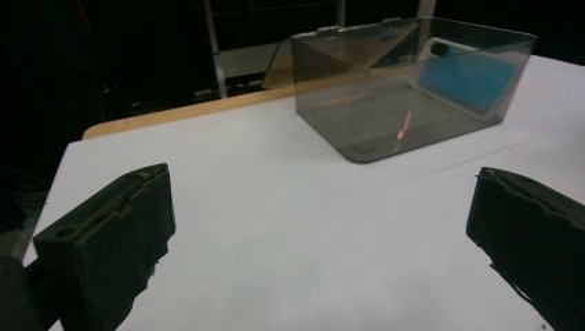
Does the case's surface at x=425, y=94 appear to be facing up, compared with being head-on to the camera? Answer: No.
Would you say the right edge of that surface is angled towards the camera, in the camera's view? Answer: No.
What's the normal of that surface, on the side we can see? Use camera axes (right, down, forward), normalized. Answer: (0.37, 0.53, -0.77)
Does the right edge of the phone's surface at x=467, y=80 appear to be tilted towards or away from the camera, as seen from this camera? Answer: Away from the camera.
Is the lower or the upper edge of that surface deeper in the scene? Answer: The lower edge.
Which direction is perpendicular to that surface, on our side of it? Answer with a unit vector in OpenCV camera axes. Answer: (0.38, 0.52, -0.76)
